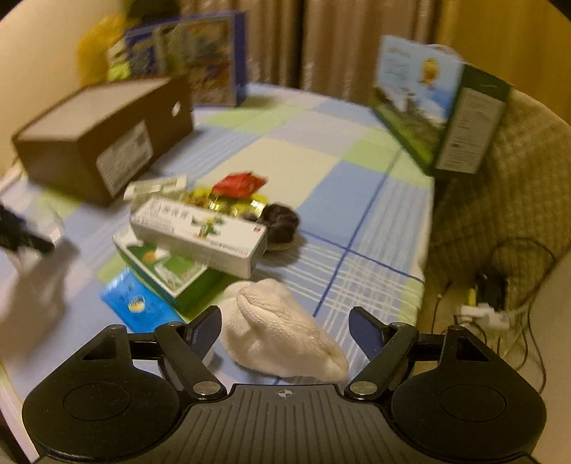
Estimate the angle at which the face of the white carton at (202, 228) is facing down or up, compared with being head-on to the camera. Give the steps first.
Normal (right, down, forward): x=0.05, y=-0.70, z=-0.71
Result: 46 deg up
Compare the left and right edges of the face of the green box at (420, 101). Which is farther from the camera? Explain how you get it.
Normal (right, down, forward): x=-0.99, y=0.06, z=-0.11
Result: Left
